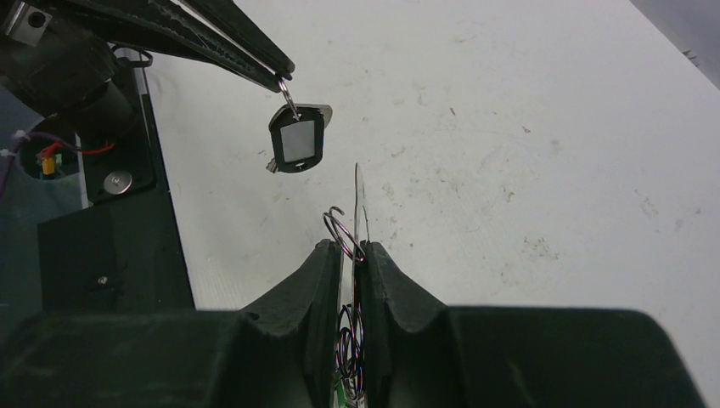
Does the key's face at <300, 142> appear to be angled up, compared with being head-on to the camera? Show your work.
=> Normal (right, down, forward): (0.31, 0.77, -0.56)
Result: no
